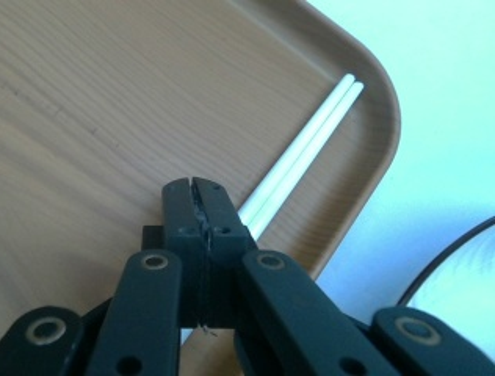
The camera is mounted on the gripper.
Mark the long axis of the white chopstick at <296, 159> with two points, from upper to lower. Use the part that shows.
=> <355, 77> and <243, 231>
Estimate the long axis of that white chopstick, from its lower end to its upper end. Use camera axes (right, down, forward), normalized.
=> [0.55, -0.76, 0.35]
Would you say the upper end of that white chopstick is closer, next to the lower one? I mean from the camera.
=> No
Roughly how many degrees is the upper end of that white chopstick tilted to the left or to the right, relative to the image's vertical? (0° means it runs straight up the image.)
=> Right by 36°
